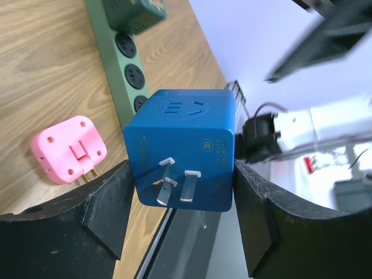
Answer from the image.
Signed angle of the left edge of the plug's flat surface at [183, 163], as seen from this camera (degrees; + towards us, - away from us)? -12
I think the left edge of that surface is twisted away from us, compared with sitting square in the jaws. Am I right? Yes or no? Yes
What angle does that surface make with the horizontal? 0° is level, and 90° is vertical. 78°
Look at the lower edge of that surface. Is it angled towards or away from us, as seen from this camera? Away from us
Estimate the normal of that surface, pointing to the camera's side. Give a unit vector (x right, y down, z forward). (-0.17, 0.47, -0.87)
